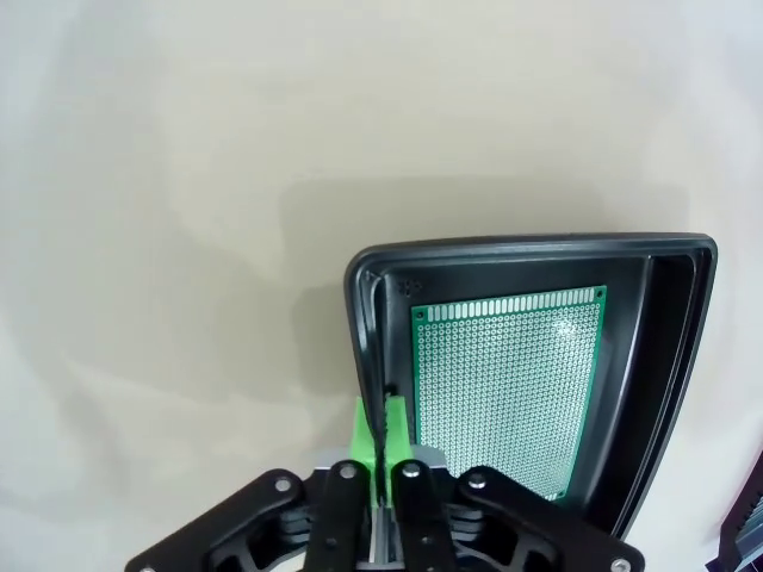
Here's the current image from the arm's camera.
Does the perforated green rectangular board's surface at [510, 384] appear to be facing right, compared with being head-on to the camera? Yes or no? Yes
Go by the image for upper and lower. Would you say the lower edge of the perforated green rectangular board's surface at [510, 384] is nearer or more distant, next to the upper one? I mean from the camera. More distant
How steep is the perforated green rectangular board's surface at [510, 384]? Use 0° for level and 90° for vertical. 1°
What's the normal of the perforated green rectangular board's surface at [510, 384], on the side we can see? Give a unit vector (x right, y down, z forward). x=0.13, y=0.33, z=-0.94
